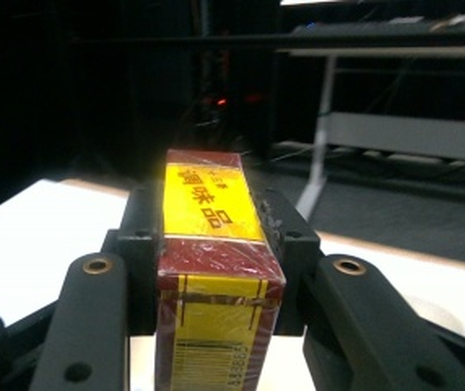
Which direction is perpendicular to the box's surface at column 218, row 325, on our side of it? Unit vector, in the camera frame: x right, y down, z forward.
(0.14, 0.46, -0.88)
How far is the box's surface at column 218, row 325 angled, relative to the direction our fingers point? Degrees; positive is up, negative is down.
-10
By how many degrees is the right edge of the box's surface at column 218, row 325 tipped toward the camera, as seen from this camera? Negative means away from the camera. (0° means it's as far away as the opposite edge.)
-8
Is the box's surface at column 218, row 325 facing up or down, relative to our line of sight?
Down.
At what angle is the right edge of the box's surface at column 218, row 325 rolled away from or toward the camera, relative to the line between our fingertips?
Toward the camera by 1°.
